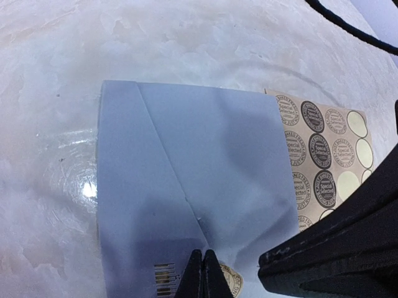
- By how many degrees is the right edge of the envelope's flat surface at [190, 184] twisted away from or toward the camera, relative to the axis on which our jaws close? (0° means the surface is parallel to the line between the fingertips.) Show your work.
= Normal (right, down, forward): (0.30, -0.31, -0.90)
Line between the fingertips: (1.00, -0.02, -0.01)
Result: Away from the camera by 18 deg.
